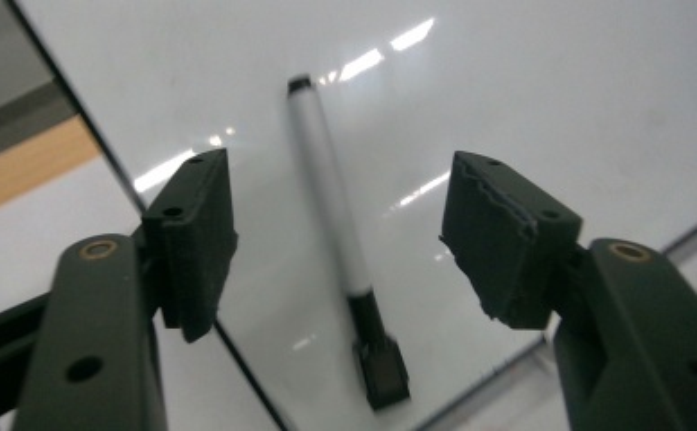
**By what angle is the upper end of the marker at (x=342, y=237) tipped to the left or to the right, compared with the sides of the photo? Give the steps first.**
Ends: upper (x=293, y=78); lower (x=393, y=405)
Result: left by 17°

